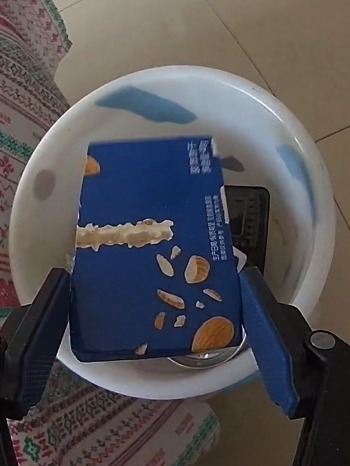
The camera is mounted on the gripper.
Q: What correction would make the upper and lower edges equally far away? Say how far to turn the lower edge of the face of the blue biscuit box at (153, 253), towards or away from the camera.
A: turn it away from the camera by 16 degrees
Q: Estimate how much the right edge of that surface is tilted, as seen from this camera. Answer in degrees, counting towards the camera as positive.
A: -2
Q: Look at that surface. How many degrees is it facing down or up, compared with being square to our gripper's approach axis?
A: up by 42 degrees
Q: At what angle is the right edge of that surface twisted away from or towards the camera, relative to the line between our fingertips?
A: away from the camera by 2 degrees
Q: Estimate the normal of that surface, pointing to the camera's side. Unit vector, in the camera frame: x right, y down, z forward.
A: (0.09, -0.34, -0.94)
